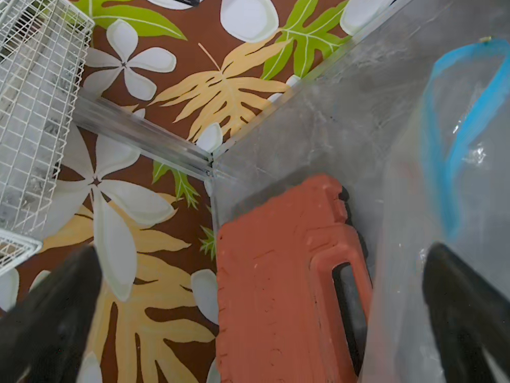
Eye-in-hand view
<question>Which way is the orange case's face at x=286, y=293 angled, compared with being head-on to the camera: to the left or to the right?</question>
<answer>to the left</answer>
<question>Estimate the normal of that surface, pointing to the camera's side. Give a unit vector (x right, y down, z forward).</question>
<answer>(-0.66, -0.27, -0.71)</answer>
